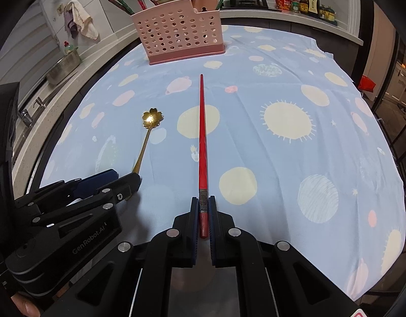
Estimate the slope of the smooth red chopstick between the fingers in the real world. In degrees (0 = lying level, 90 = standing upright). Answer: 2 degrees
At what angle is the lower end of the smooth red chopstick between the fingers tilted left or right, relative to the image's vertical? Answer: 1 degree right
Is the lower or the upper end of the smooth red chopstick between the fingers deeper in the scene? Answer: the upper end
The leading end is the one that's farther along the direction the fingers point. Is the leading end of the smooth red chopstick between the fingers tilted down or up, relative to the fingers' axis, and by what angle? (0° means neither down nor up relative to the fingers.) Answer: 44 degrees up
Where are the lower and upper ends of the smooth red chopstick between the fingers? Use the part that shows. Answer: <204, 239> and <201, 74>
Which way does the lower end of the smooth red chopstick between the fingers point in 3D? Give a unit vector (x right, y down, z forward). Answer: (0.01, 0.84, -0.55)
